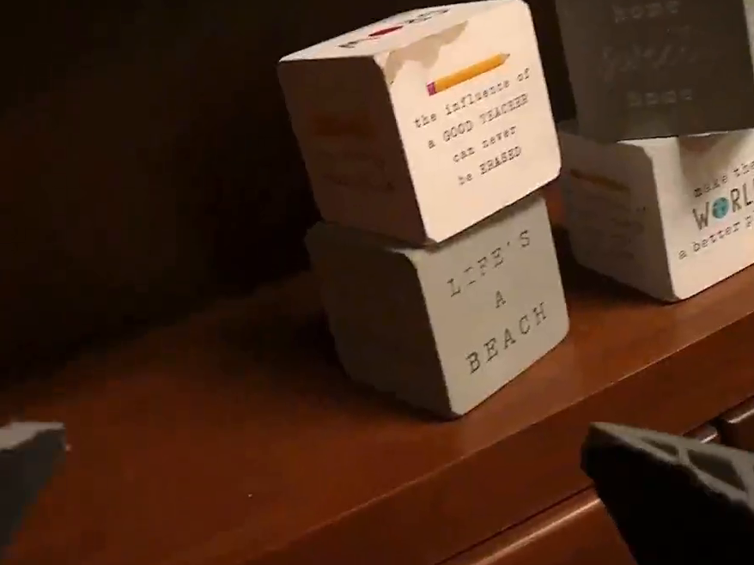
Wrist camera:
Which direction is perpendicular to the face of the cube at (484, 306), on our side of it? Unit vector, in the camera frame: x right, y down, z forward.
[0.62, 0.15, -0.77]

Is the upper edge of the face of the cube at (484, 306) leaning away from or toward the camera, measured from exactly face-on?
toward

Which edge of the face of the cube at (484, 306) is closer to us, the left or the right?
left

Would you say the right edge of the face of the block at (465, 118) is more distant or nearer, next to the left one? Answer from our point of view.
more distant

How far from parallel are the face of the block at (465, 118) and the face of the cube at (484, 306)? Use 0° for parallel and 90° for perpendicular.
4 degrees

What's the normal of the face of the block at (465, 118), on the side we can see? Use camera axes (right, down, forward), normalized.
[0.58, 0.19, -0.80]

